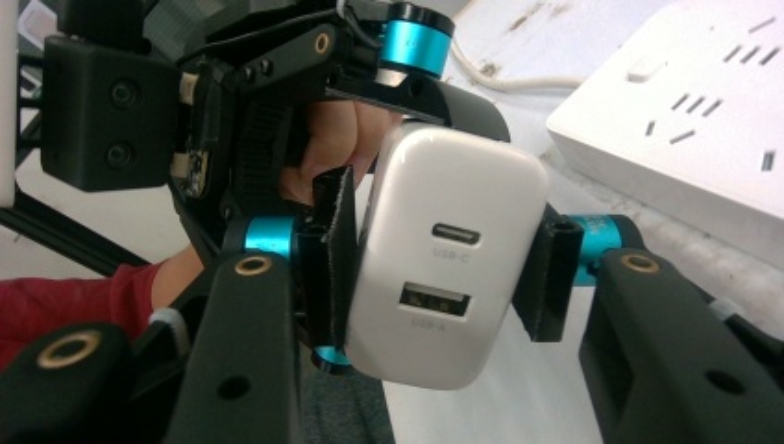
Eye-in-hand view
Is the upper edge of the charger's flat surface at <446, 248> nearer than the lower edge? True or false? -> True
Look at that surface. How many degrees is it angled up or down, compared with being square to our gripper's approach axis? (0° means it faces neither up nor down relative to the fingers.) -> 4 deg up
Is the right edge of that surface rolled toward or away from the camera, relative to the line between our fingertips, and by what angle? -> 1 deg away from the camera
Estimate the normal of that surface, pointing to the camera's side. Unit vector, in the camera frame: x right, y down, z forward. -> [0.03, 0.24, -0.97]
